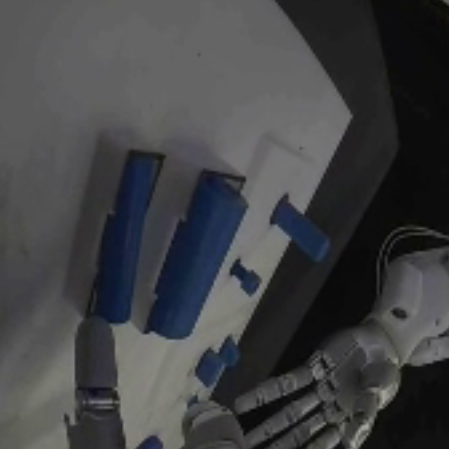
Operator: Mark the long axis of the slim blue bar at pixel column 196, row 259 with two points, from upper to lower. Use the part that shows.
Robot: column 231, row 179 and column 162, row 337
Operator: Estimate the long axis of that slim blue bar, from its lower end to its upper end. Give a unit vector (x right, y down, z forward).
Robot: [0.48, -0.85, -0.21]
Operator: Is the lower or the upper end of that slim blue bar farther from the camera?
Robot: the lower end
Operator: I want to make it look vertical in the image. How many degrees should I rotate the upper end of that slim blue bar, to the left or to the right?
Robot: turn it to the left by 23 deg
